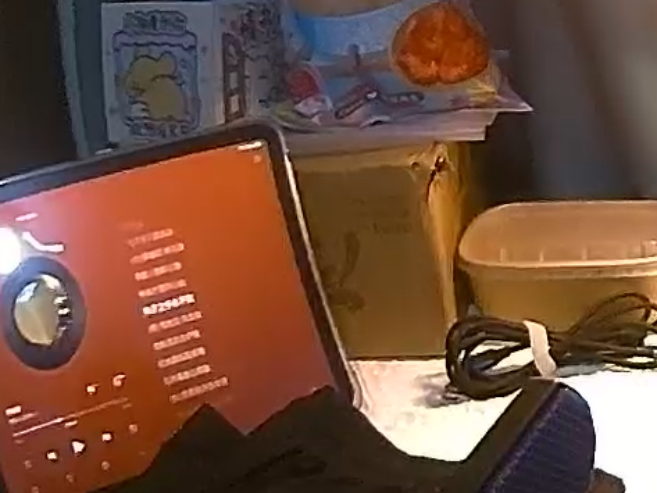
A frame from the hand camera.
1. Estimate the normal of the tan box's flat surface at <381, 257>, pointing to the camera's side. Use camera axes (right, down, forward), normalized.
(-0.28, 0.39, -0.88)
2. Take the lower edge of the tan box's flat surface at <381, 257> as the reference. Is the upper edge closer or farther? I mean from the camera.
Closer
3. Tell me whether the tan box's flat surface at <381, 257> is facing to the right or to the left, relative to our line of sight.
To the left
